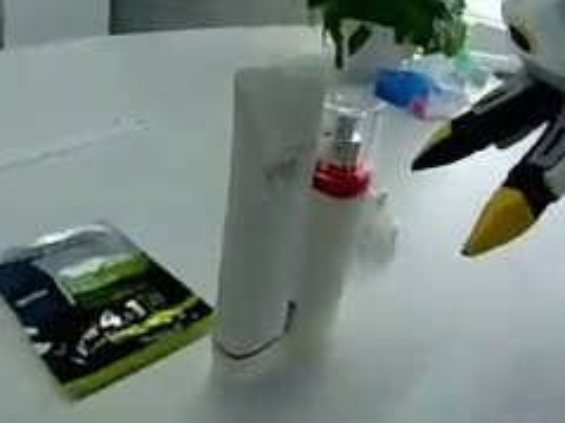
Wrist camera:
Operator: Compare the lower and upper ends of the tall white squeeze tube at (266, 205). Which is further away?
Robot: The lower end
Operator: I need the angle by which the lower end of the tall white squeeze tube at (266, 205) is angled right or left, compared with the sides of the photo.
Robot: 7° left
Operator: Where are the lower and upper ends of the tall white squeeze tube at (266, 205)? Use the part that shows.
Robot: (244, 360) and (284, 50)
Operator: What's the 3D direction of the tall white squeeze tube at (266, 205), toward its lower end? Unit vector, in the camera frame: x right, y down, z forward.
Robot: x=-0.13, y=0.88, z=0.46
